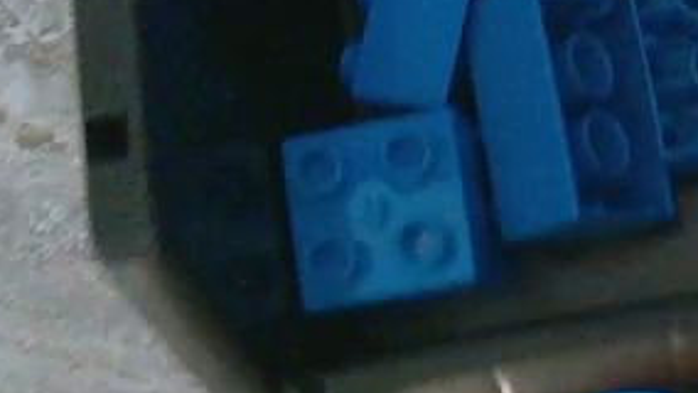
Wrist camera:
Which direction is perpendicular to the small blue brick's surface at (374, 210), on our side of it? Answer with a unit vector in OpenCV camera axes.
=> [-0.35, -0.14, -0.93]
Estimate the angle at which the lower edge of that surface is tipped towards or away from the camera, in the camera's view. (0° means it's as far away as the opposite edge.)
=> towards by 8°
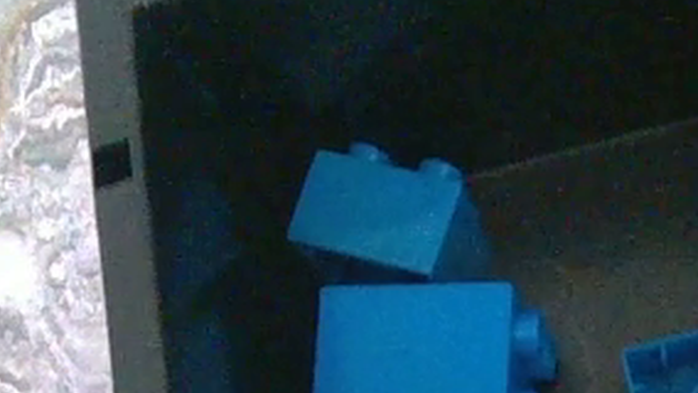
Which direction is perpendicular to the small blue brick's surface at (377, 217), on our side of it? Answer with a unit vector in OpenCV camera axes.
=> [-0.30, -0.41, -0.86]
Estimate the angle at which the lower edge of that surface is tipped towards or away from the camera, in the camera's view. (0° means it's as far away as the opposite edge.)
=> towards by 24°
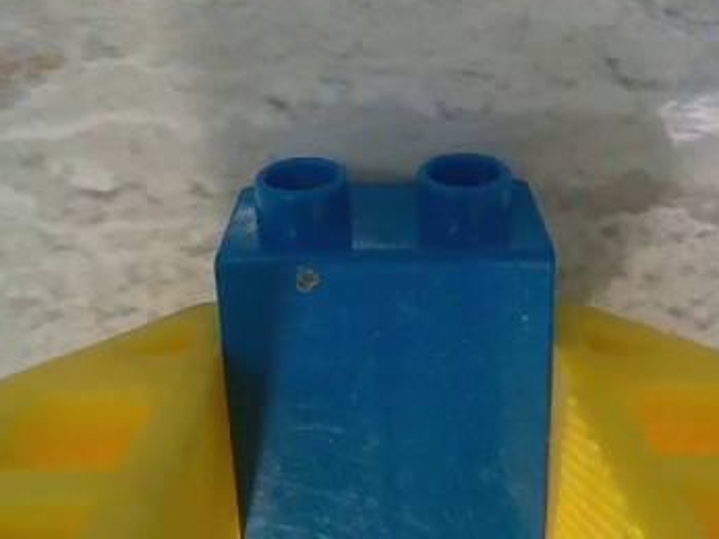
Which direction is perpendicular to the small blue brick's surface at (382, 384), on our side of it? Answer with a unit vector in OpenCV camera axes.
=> [-0.05, 0.48, -0.87]
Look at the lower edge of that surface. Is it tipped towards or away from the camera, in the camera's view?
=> away
